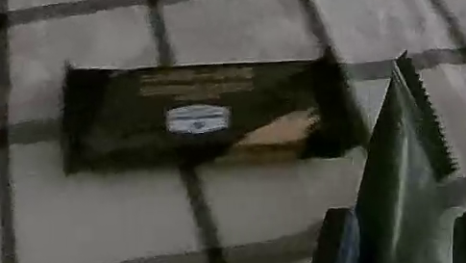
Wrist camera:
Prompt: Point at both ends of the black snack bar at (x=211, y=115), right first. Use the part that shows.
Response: (x=363, y=105) and (x=61, y=124)

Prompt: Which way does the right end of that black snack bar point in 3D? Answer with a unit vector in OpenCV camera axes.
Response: (1.00, -0.07, 0.06)

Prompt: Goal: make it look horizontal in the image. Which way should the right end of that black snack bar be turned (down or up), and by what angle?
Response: Turn it down by 3°.

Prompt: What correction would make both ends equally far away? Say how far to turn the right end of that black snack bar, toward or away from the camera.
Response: Turn it toward the camera by 1°.

